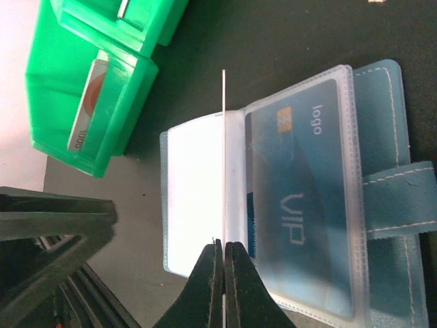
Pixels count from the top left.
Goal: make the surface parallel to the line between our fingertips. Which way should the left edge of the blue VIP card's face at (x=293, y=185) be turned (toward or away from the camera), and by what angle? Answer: turn it 50° toward the camera
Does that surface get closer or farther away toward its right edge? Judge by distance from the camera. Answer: closer
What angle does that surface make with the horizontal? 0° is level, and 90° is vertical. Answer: 3°
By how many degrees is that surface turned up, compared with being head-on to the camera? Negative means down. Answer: 2
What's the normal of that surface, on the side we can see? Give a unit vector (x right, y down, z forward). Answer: [-0.76, -0.09, -0.64]
